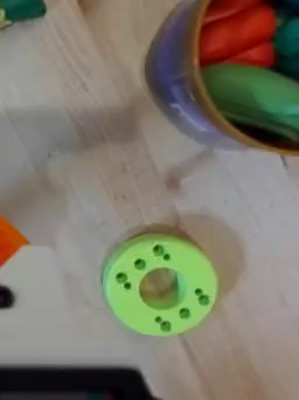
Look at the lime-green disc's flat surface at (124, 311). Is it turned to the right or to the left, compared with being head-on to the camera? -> to the right
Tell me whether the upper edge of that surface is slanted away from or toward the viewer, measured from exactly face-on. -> toward the viewer
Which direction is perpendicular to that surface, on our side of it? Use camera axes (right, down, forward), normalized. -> x=0.32, y=0.18, z=-0.93
